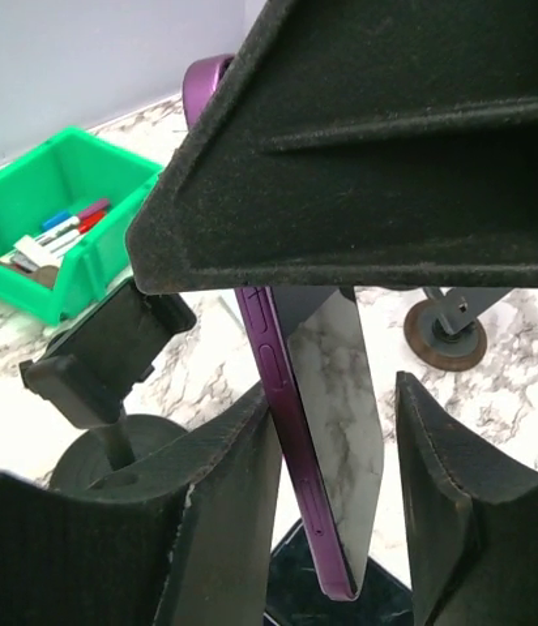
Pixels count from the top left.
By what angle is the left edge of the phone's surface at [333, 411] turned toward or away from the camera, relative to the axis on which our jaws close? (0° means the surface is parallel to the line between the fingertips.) Toward by 76°.
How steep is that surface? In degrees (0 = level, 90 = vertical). 64°.
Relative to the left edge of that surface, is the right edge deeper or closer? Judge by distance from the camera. Deeper.
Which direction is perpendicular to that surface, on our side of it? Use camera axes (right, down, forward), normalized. [0.91, -0.10, -0.39]
